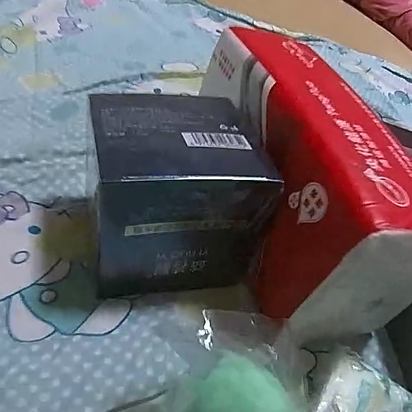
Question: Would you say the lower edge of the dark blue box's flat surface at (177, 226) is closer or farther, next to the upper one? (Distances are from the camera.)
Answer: farther

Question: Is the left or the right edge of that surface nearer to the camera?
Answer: left

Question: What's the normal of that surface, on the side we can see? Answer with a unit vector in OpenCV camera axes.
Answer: (0.28, 0.64, -0.71)

